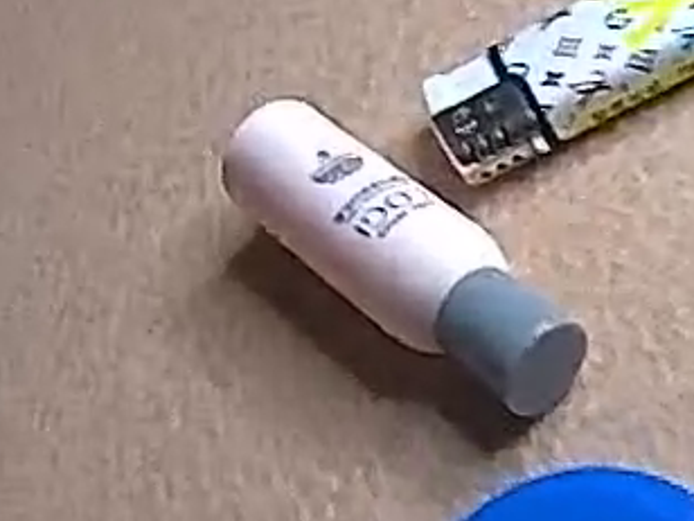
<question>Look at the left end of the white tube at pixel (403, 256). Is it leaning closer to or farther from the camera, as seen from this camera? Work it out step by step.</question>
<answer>Ends: left (238, 125); right (570, 386)
Axis, right to left (right, down, forward): [-0.61, -0.50, 0.61]
Result: Farther from the camera</answer>
